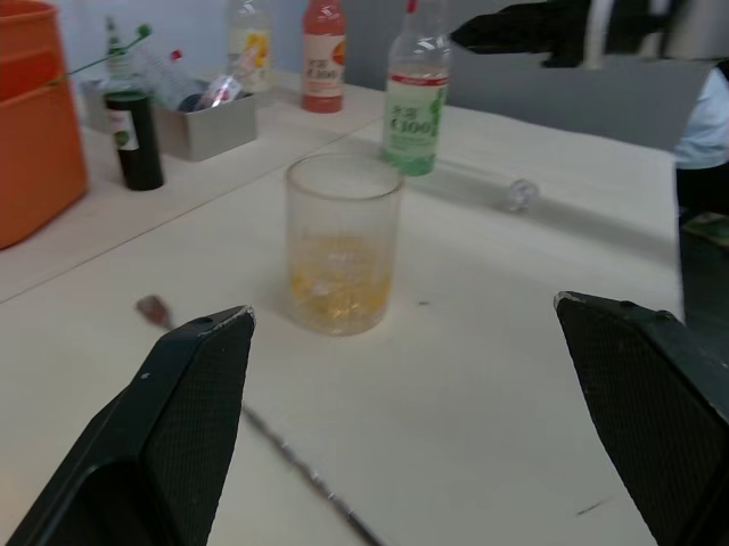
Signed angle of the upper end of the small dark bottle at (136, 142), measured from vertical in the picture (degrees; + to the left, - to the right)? 12
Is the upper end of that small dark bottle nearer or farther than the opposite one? nearer
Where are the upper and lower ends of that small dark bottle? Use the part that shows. (125, 90) and (146, 190)
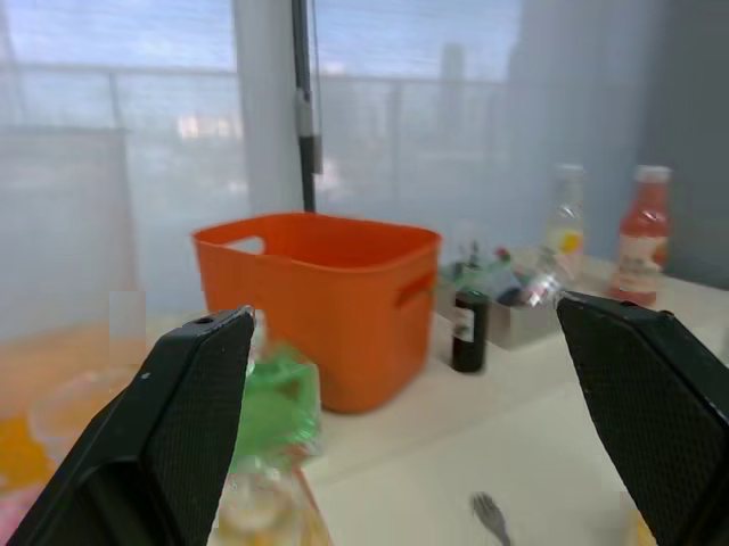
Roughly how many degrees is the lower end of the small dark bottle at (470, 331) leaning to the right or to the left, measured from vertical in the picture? 5 degrees left
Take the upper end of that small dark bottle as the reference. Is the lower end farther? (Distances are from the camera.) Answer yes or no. yes
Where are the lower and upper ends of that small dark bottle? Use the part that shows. (467, 373) and (473, 290)
